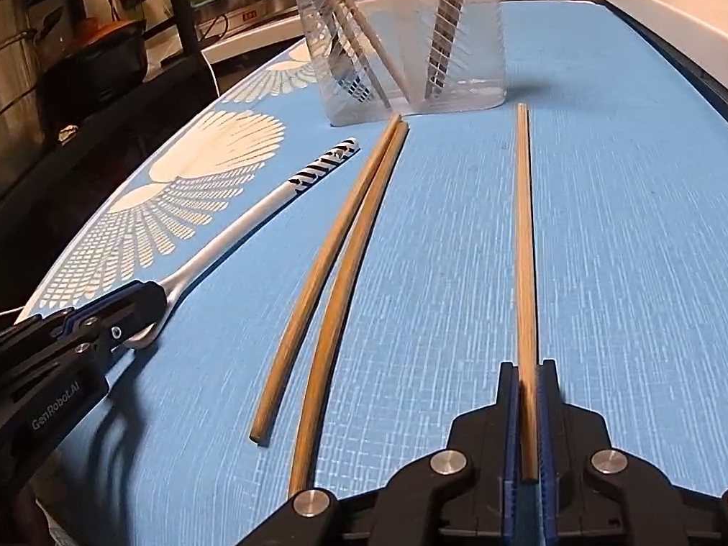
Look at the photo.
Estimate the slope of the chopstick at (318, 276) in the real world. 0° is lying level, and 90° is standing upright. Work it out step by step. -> Ends: upper (399, 117); lower (256, 442)
Axis, lower to upper (right, down, forward): (0.25, -0.68, 0.69)
Up: (-0.29, -0.73, -0.62)
Result: 0°
